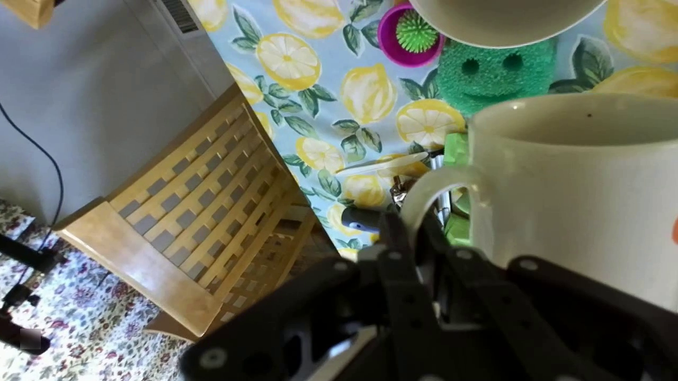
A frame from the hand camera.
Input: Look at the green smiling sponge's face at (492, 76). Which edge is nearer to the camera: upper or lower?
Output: the upper edge
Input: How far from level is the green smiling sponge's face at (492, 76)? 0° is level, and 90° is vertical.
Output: 1°
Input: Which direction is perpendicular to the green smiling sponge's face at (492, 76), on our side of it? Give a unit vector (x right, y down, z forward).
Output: x=-0.35, y=0.73, z=-0.59
